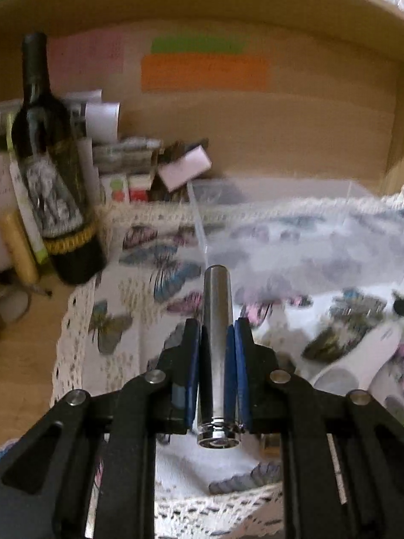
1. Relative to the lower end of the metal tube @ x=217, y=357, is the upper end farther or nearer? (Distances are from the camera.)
farther
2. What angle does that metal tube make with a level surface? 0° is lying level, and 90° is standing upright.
2 deg
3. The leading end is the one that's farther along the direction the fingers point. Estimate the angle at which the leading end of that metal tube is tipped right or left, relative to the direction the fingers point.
0 deg
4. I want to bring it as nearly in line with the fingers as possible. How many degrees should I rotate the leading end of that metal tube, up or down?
turn it down by 19 deg
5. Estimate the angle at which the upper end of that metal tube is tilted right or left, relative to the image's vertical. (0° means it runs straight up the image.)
0 deg
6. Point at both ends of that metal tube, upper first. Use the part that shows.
x=216, y=265 and x=217, y=448
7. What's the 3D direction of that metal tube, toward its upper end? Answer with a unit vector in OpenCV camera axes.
x=0.04, y=-0.59, z=0.80
